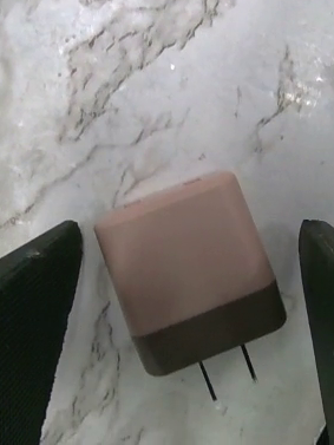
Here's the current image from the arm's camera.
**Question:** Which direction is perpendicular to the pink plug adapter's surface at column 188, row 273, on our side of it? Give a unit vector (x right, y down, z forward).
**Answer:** [-0.01, 0.12, -0.99]

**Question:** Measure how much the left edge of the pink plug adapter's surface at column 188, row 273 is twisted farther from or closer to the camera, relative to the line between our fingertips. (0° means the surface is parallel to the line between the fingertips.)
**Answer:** 4 degrees closer to the camera.

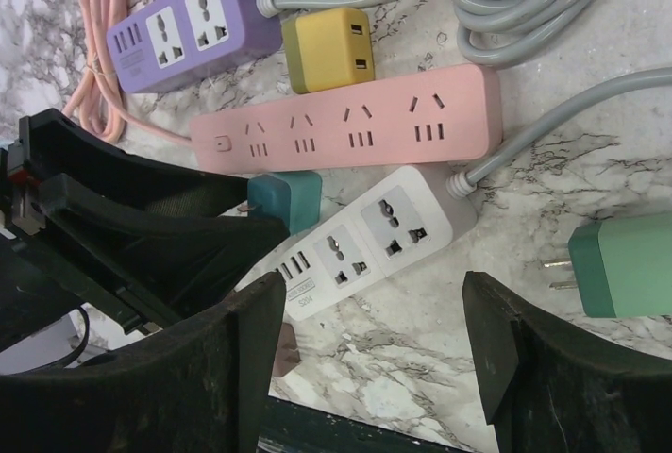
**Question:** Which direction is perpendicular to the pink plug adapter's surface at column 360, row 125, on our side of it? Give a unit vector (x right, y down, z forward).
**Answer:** [-0.62, 0.30, -0.73]

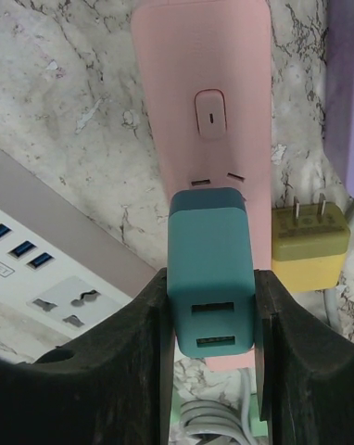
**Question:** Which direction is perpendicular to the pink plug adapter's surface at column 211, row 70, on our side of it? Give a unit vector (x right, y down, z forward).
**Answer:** [0.02, 0.66, -0.75]

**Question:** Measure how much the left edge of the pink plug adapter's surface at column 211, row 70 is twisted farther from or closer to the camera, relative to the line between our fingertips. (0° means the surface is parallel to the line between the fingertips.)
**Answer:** 7 degrees closer to the camera.

